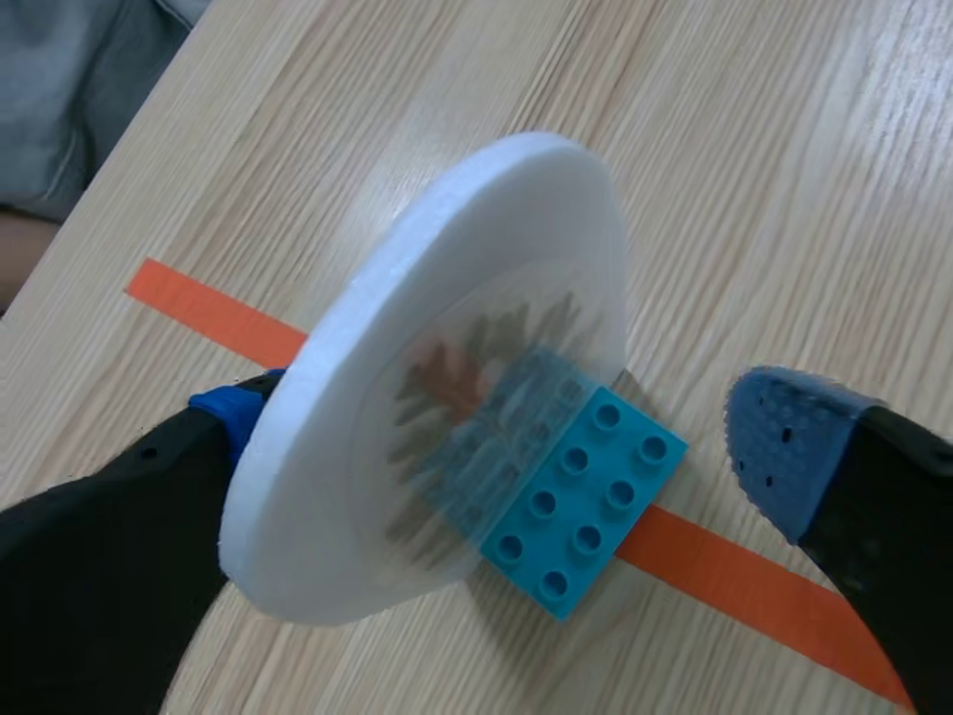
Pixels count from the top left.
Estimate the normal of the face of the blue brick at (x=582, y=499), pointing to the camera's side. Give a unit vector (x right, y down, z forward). [-0.15, -0.21, -0.97]
